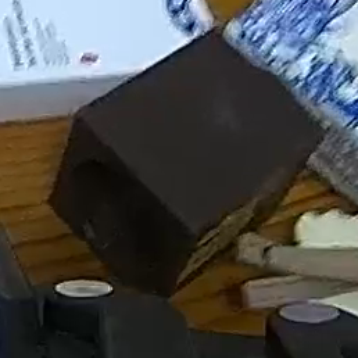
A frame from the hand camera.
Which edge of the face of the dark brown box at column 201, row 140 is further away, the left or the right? right
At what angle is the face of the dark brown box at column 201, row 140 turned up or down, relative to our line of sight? up by 38 deg
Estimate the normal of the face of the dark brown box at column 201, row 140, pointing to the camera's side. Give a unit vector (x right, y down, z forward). x=0.27, y=-0.56, z=-0.79
